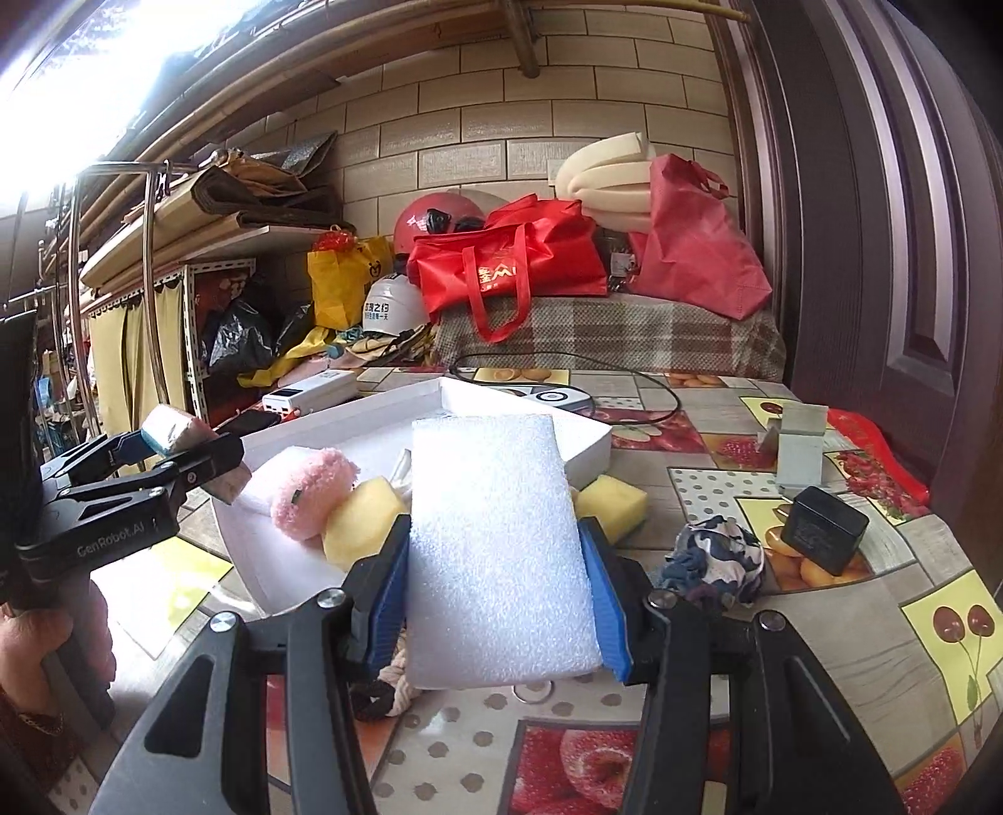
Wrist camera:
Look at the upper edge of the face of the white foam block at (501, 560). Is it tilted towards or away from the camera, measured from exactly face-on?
away from the camera

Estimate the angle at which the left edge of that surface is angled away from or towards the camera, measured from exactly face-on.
0°

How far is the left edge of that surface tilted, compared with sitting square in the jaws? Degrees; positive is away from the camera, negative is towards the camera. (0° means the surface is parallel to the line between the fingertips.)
1

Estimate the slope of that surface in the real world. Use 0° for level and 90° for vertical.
27°

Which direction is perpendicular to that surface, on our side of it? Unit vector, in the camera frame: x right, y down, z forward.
[0.00, -0.68, -0.74]

